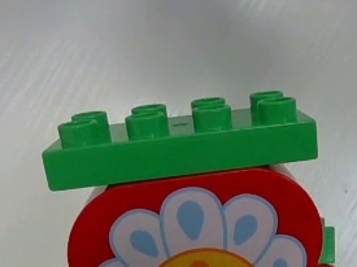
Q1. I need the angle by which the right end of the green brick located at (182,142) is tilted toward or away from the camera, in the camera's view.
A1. toward the camera by 1°

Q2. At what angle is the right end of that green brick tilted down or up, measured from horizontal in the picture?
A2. up by 7°

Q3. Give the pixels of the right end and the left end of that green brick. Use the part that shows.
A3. (316,127) and (42,159)

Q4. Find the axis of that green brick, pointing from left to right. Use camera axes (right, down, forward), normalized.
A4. [0.99, -0.12, -0.02]

